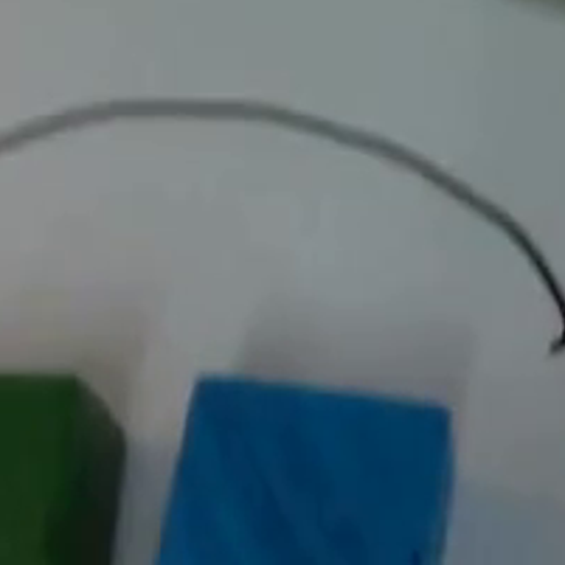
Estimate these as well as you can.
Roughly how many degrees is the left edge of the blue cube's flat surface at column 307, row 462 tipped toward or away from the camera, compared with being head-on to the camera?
4° away from the camera
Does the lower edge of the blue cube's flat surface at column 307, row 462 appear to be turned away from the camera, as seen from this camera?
no
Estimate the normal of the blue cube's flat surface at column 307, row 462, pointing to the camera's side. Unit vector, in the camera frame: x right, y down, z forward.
(-0.08, -0.30, -0.95)
